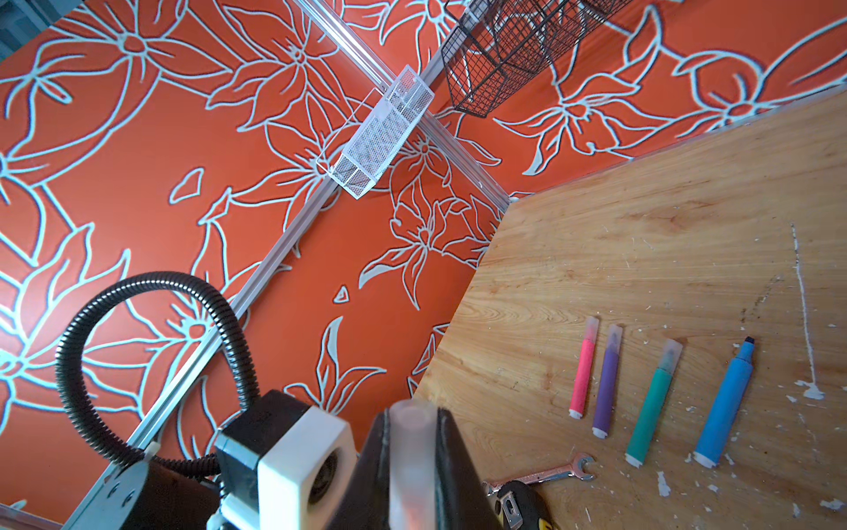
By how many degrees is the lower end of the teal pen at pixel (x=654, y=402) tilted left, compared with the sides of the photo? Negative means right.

19

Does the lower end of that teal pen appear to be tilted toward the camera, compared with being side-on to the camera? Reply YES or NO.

YES

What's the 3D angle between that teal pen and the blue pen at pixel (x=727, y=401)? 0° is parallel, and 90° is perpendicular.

4 deg

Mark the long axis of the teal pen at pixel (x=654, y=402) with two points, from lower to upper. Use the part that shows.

(x=632, y=465) and (x=675, y=340)

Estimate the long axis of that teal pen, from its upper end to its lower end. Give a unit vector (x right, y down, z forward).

x=-0.53, y=0.82, z=-0.23

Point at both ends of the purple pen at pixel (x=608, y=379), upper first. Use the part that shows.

(x=616, y=325) and (x=600, y=438)

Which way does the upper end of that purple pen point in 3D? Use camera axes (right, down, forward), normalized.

x=0.42, y=-0.80, z=0.43

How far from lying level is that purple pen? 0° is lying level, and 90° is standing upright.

1 deg

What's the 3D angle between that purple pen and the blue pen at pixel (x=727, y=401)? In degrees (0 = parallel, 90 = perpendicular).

17 deg

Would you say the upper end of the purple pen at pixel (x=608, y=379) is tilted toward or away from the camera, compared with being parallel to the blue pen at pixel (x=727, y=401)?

Away from the camera

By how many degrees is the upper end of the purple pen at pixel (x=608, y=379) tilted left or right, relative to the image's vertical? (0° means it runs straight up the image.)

8 deg right

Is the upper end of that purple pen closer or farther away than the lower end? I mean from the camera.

Farther away

